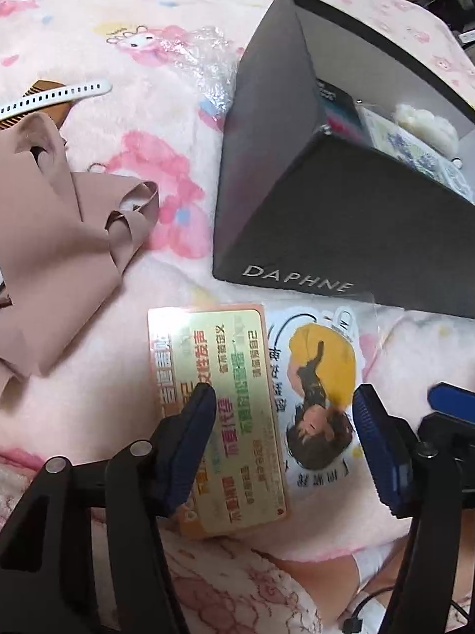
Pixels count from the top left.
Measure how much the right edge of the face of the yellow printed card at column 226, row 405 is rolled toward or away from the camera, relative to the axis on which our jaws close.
Away by 21°
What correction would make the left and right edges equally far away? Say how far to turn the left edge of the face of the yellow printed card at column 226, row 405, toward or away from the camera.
Turn it away from the camera by 11°
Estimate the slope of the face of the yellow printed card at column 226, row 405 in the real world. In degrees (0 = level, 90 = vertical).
8°
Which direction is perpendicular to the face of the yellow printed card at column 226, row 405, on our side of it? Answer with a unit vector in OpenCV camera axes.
[0.24, -0.24, -0.94]
